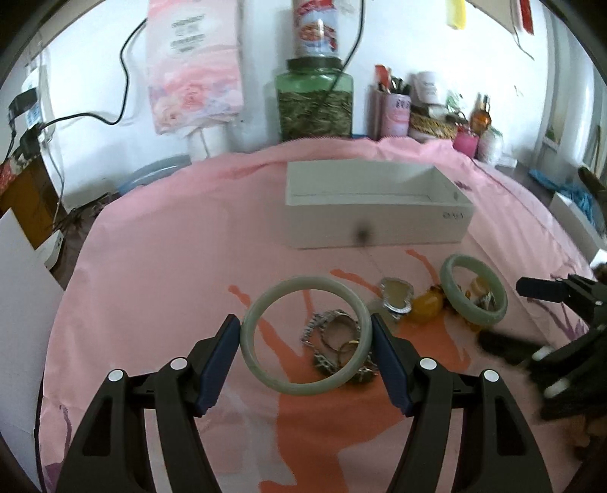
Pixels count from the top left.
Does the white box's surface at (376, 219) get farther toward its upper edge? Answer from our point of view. No.
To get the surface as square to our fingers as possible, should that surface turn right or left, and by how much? 0°.
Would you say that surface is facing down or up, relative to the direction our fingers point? Down.
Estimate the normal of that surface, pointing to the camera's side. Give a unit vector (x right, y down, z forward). (0.01, 0.65, -0.76)
